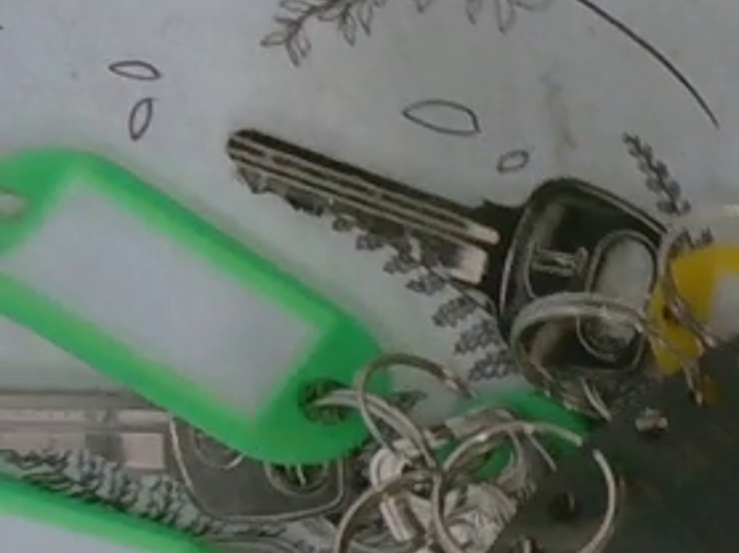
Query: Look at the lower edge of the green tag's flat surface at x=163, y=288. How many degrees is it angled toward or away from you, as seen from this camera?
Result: 4 deg away from me
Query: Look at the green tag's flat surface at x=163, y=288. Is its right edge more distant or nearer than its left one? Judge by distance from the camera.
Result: Nearer
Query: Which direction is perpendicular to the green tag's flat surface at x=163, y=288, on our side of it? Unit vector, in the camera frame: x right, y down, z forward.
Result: [-0.41, 0.04, -0.91]
